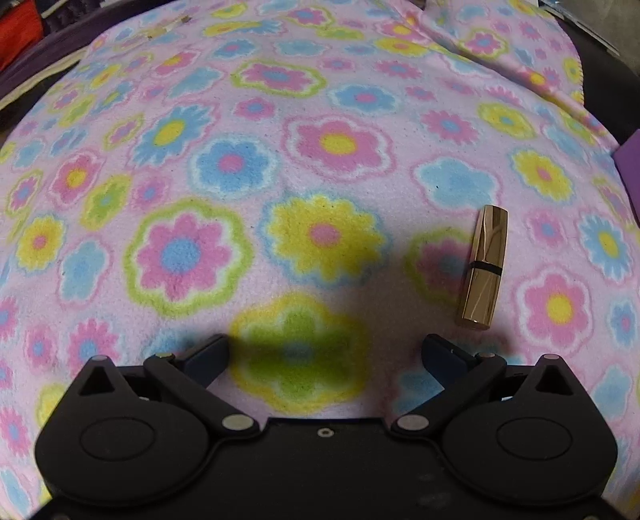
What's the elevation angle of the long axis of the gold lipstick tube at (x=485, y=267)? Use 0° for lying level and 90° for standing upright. 8 degrees.
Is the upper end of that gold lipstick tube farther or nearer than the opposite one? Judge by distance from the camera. Farther.
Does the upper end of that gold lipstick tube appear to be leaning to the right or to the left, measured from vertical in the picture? To the right.
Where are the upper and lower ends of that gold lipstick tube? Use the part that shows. (x=494, y=206) and (x=471, y=328)
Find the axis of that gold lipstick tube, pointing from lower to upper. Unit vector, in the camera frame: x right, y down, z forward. x=0.35, y=-0.90, z=0.25
